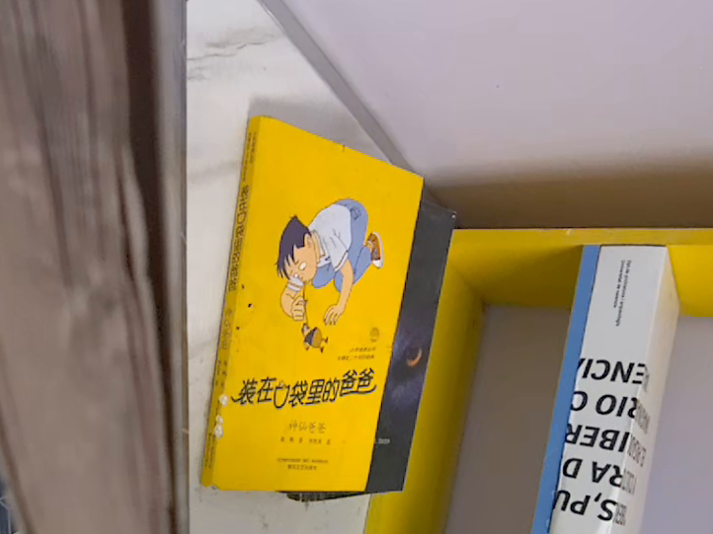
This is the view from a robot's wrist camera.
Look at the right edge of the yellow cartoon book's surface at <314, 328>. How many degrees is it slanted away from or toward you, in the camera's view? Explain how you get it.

Normal (right, down, forward): x=0.74, y=0.01, z=-0.67
Result: away by 45 degrees

